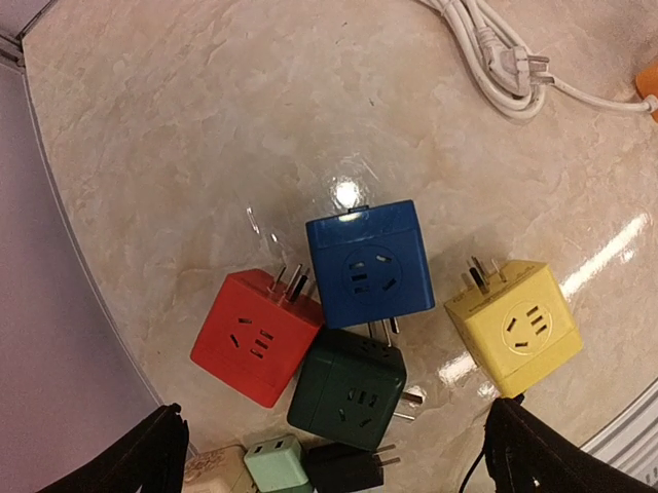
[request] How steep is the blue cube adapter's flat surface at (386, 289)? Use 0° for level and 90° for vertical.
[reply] 0°.
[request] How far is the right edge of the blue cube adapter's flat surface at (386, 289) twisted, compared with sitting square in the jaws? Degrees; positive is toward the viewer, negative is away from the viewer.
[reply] 6
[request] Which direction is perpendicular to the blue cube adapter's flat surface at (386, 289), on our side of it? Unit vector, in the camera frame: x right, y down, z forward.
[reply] (-0.12, 0.00, -0.99)
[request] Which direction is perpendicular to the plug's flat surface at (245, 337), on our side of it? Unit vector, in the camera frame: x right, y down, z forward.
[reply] (-0.13, -0.01, -0.99)
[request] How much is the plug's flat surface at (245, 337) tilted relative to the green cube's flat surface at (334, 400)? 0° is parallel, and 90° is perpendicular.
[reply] 2°.
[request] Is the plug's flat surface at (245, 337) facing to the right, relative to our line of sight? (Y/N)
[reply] N
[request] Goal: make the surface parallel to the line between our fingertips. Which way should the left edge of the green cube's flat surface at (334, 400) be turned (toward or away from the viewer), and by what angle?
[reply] Turn it toward the viewer by 6°.
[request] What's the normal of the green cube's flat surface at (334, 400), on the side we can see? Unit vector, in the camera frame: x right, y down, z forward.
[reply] (-0.12, 0.02, -0.99)
